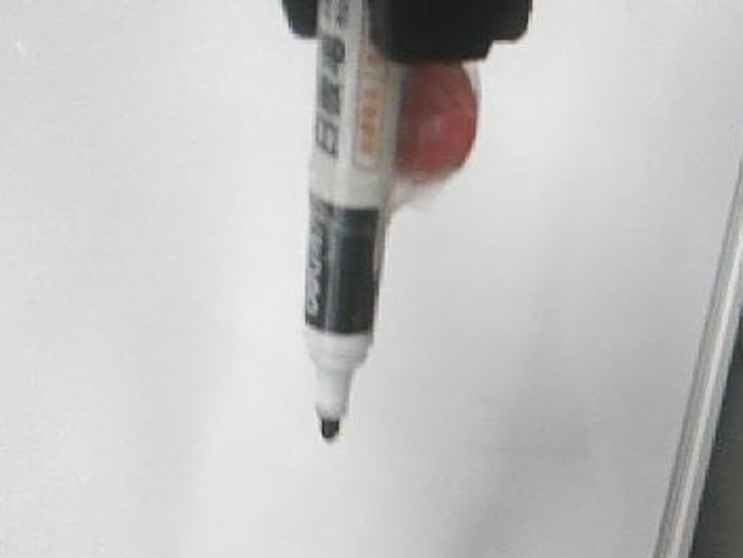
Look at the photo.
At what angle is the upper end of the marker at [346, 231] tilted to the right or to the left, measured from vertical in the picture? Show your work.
Ends: upper [368, 2]; lower [326, 440]
Result: Right by 6 degrees.
